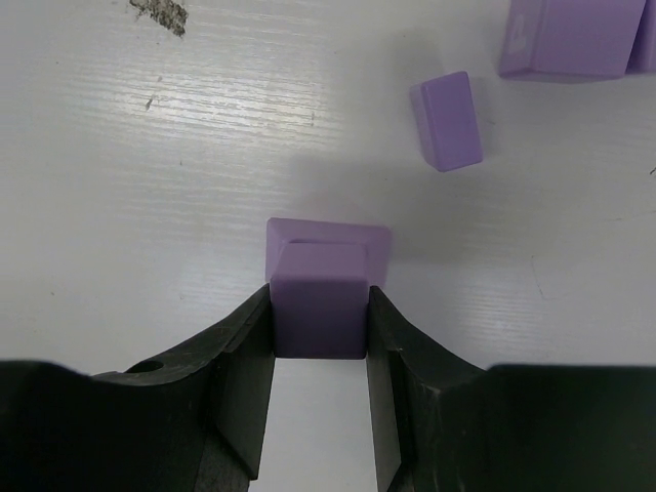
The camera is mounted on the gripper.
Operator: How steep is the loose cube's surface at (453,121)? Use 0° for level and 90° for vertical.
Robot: 1 deg
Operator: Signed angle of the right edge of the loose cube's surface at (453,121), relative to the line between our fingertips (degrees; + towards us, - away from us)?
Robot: 3
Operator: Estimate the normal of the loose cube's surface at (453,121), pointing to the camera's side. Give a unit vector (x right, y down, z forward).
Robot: x=-0.07, y=0.32, z=-0.94
